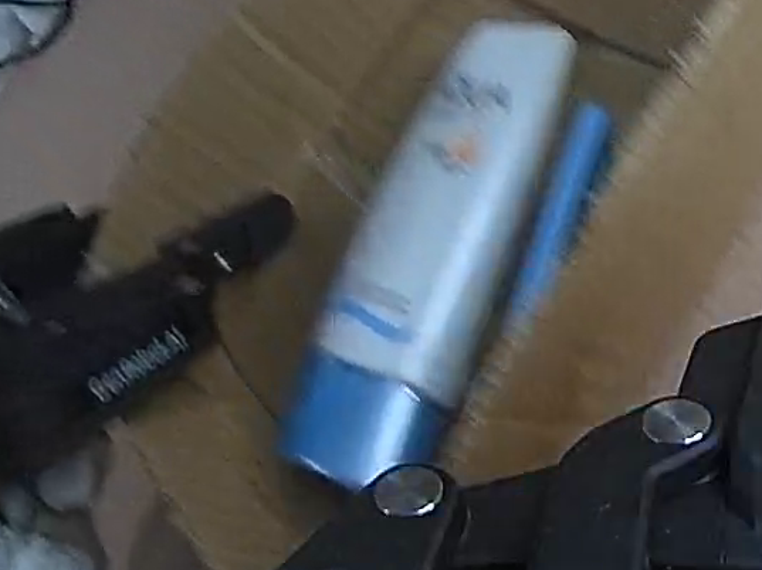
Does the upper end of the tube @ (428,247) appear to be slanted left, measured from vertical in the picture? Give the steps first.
Ends: upper (530,11); lower (348,488)
Result: no
